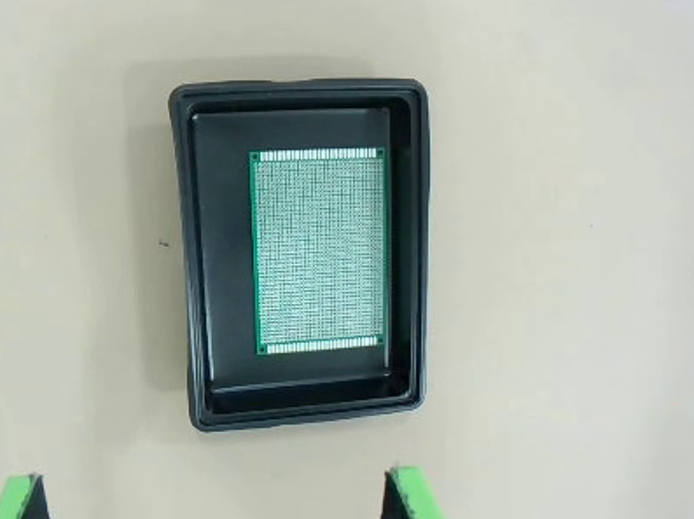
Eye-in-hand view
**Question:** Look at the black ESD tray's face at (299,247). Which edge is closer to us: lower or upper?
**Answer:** Upper.

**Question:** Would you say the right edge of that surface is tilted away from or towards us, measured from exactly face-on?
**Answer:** Away.

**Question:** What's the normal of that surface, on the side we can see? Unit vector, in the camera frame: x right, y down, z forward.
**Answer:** [0.27, 0.19, -0.94]

